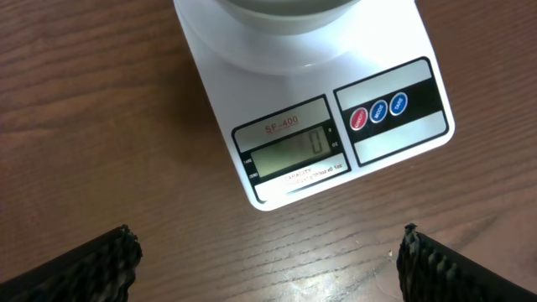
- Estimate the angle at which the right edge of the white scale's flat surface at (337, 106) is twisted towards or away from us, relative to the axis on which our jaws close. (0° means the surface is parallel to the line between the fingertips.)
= away by 1°
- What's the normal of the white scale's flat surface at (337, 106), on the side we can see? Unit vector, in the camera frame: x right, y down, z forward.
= (0.01, 0.08, -1.00)
